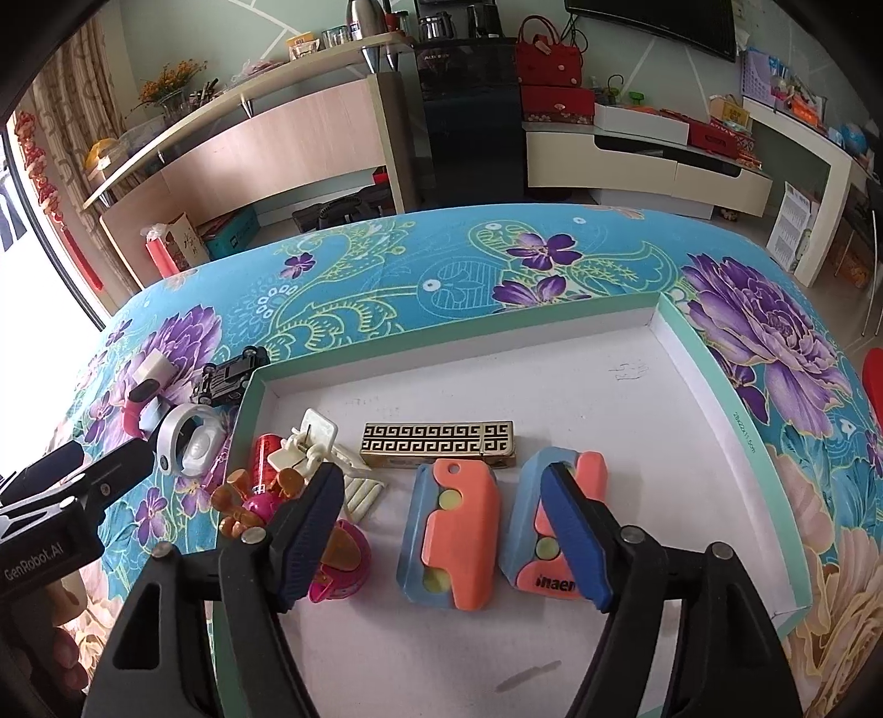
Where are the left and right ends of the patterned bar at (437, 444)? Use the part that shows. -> (360, 447) and (514, 438)
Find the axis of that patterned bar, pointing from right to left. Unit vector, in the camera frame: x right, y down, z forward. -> x=-0.98, y=0.10, z=0.14
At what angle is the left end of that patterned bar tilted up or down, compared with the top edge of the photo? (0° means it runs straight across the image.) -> Down by 4 degrees
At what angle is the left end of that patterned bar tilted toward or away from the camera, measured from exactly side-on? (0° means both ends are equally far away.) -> Away by 11 degrees
